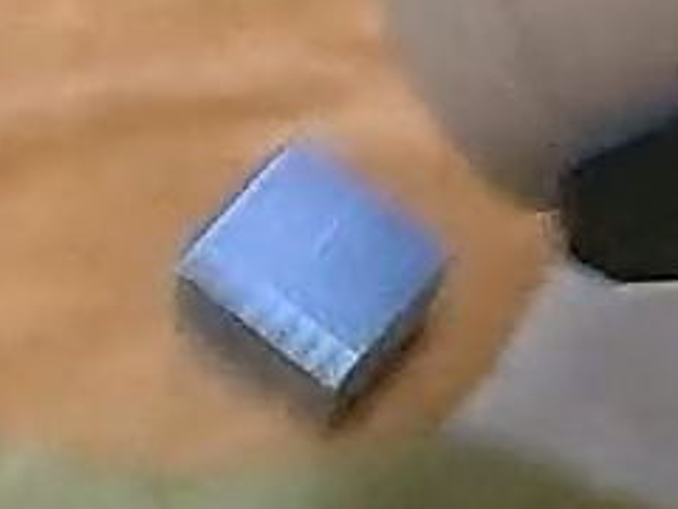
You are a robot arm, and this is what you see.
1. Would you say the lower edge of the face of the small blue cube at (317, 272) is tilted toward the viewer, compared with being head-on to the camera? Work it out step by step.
Normal (right, down, forward): (0.05, -0.47, -0.88)
Result: yes
